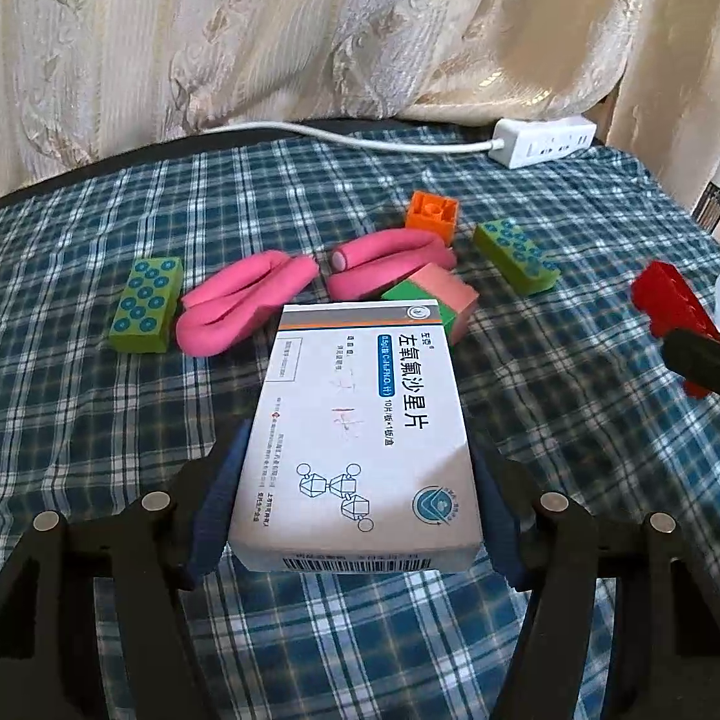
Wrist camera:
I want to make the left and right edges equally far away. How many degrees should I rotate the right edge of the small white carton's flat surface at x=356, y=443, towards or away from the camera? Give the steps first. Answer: Normal (right, down, forward): x=-0.04, y=-0.71, z=-0.70
Result: turn it 3 degrees away from the camera
